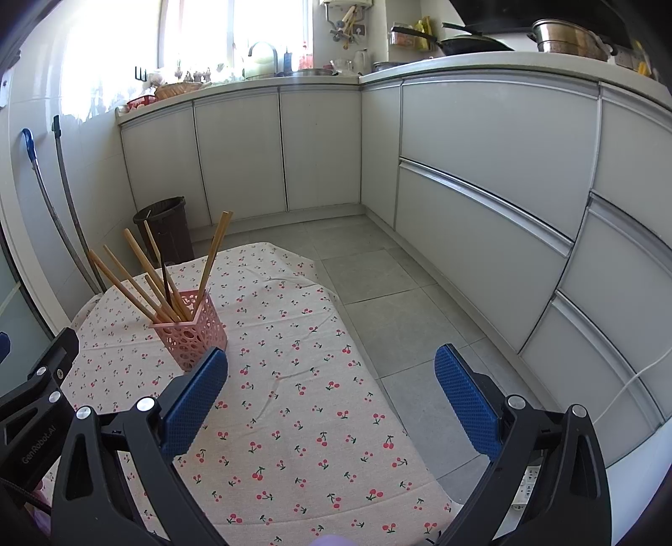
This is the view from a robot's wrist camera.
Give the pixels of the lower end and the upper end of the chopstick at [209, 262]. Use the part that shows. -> [194, 316] and [228, 210]
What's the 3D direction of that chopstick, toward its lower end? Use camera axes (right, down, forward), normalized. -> [-0.39, 0.91, 0.11]
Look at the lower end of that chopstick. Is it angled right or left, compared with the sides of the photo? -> Left
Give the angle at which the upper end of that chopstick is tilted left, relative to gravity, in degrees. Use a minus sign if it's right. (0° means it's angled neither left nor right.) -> -36
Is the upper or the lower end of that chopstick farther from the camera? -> The lower end
